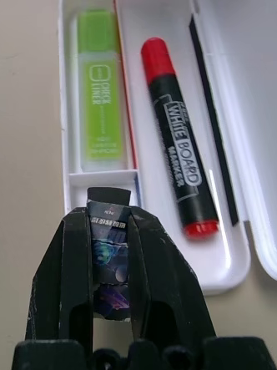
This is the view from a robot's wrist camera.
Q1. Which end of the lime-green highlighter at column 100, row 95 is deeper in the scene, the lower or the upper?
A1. The upper end.

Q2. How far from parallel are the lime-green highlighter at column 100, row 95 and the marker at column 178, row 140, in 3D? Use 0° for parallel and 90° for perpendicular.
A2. 6°.

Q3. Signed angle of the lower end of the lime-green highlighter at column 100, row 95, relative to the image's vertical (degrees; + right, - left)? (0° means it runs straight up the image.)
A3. 2

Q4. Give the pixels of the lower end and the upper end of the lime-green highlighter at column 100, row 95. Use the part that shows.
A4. column 102, row 170 and column 98, row 10

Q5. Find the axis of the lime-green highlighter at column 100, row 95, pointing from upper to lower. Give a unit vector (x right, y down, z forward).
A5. x=0.07, y=0.93, z=-0.37

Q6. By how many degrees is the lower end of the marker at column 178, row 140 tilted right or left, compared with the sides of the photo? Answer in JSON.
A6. {"direction": "right", "degrees": 14}

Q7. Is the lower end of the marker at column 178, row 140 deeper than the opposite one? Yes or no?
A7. No.

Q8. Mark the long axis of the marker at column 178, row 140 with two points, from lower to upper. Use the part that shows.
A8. column 203, row 238 and column 151, row 38

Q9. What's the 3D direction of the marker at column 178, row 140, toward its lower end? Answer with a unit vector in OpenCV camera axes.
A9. x=0.18, y=0.91, z=-0.37

